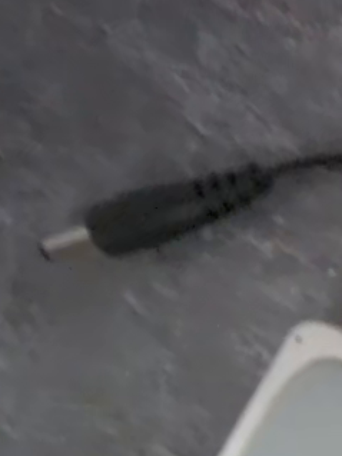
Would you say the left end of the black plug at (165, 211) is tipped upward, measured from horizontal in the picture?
No
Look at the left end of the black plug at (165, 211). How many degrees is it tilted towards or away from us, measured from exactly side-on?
Away by 25 degrees
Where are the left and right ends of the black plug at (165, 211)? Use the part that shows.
(43, 252) and (276, 174)
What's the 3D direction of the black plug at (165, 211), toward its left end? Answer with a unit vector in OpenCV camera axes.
[-0.83, 0.35, 0.43]
